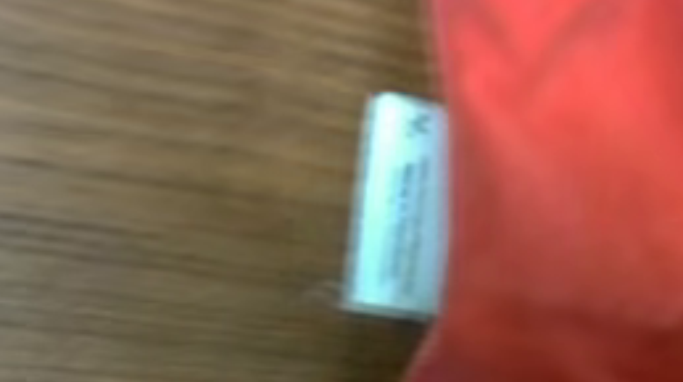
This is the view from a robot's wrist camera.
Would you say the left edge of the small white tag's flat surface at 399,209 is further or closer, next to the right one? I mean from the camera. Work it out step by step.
Normal (right, down, forward): x=0.25, y=-0.06, z=-0.97
Result: closer
